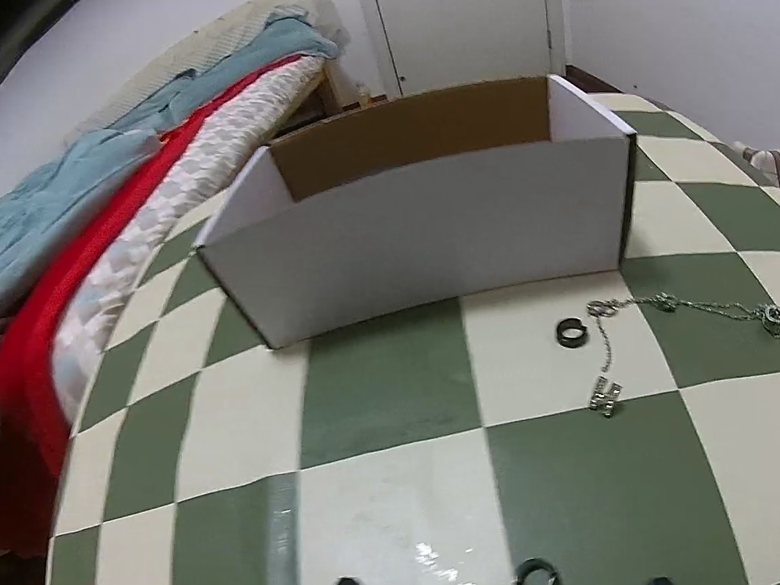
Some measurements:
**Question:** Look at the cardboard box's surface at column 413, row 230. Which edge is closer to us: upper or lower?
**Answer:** Upper

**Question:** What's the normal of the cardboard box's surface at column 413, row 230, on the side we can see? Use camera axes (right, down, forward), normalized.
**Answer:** x=0.02, y=0.65, z=-0.76

